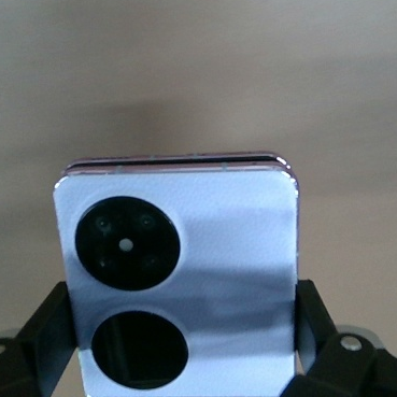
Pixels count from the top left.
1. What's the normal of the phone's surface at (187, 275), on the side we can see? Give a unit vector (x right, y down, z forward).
(0.01, 0.39, -0.92)
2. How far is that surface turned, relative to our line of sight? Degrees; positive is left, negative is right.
1
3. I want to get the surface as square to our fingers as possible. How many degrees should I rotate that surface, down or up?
turn it up by 9°
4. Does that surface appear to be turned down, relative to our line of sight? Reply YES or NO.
YES
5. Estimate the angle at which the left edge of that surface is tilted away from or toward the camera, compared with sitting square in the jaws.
toward by 2°
